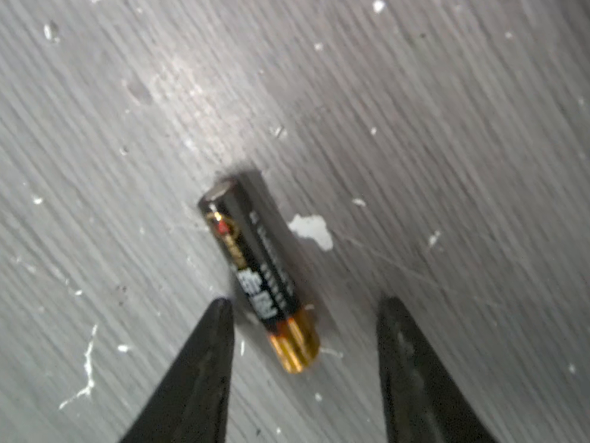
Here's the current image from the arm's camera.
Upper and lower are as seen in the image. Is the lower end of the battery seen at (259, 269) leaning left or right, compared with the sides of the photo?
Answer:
Right.
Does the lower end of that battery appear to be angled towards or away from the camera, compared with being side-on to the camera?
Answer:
Away.
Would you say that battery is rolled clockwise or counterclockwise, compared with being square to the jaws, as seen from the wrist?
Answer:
Counterclockwise.
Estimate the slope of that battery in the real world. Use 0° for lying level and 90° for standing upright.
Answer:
1°.
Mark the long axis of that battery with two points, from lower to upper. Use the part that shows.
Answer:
(307, 367) and (218, 183)
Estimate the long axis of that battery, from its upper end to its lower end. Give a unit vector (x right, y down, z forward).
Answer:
[0.42, 0.81, 0.40]
